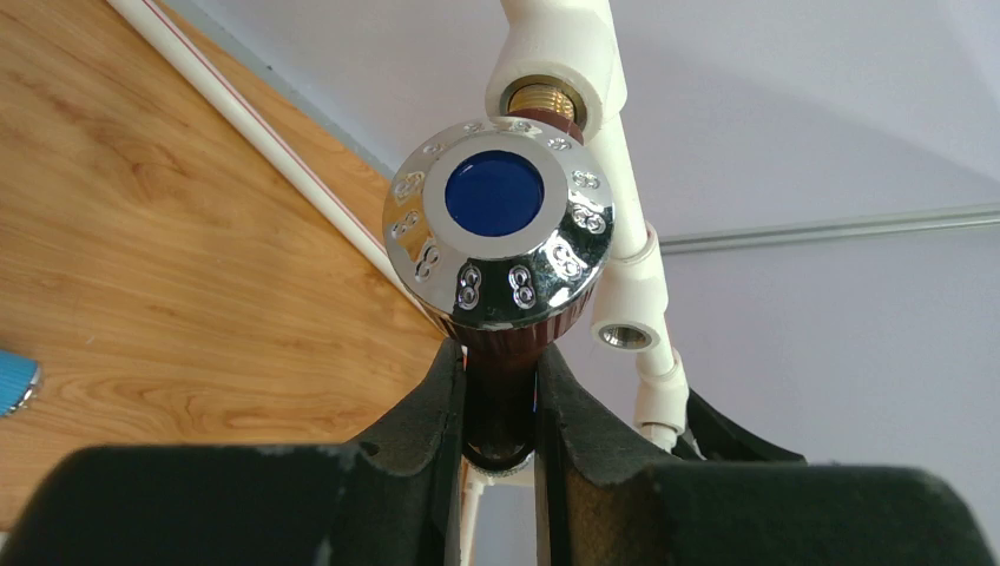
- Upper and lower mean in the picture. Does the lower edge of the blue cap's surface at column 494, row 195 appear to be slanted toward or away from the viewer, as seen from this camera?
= toward
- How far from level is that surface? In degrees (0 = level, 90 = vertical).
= 72 degrees
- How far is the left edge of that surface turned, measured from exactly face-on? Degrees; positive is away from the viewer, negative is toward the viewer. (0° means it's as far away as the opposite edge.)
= 5
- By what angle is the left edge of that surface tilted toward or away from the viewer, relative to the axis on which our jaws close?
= 4 degrees away
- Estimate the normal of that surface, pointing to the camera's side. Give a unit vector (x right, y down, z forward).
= [-0.07, -0.40, -0.91]
